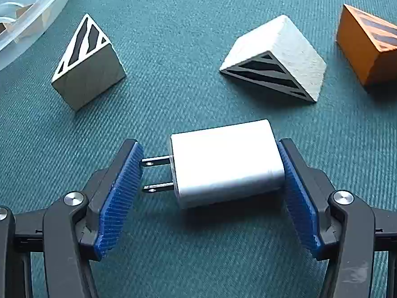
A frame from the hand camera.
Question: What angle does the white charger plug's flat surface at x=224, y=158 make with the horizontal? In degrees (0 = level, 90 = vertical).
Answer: 5 degrees

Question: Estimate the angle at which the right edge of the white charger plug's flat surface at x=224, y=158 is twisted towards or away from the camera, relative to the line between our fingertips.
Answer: 1 degree towards the camera

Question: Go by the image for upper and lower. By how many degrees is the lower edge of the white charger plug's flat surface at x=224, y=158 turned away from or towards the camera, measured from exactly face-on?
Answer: 23 degrees towards the camera

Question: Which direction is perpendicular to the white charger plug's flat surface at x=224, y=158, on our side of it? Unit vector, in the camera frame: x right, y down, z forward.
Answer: [-0.04, -0.41, -0.91]

